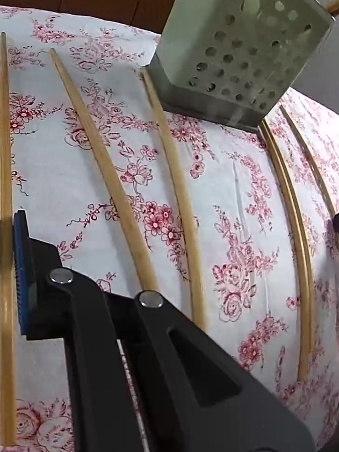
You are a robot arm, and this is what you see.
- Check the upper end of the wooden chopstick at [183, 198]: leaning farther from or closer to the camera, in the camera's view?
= farther
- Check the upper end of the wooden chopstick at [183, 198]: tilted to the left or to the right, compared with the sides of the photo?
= left
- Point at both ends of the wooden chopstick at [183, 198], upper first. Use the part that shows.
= [142, 67] and [199, 332]
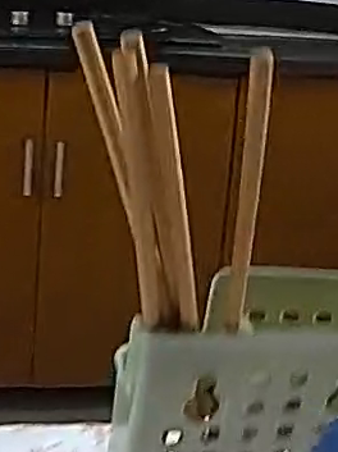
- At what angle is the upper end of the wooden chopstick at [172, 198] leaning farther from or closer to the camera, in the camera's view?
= closer by 41°
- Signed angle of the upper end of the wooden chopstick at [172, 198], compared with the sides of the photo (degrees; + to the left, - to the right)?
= 7
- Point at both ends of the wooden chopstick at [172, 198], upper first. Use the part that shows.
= [155, 66] and [185, 330]
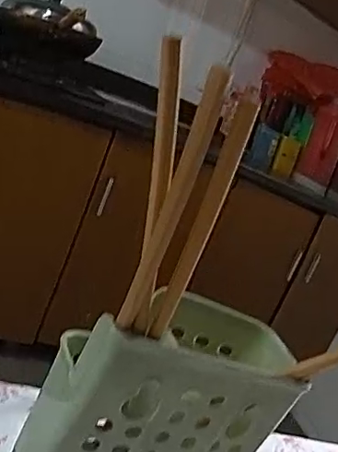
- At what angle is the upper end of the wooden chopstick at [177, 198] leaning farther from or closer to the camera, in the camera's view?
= closer by 37°
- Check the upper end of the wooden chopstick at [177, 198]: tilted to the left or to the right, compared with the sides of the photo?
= right
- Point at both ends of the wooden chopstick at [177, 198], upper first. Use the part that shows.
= [223, 66] and [122, 329]
